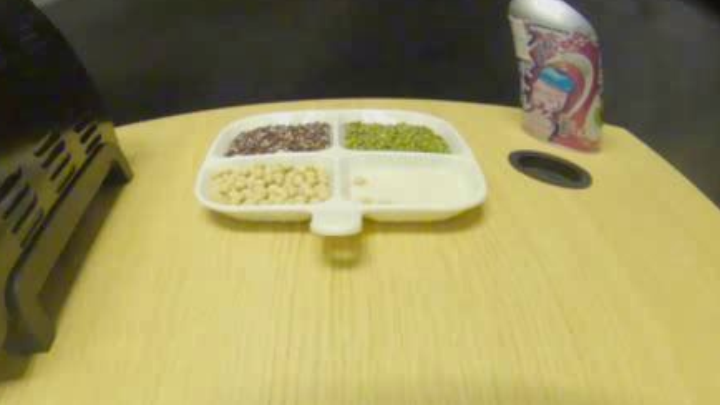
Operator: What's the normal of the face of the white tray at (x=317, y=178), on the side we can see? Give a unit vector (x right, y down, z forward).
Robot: (-0.04, -0.86, -0.50)
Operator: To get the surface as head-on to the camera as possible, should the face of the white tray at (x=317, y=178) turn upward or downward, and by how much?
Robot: turn it down by 63°
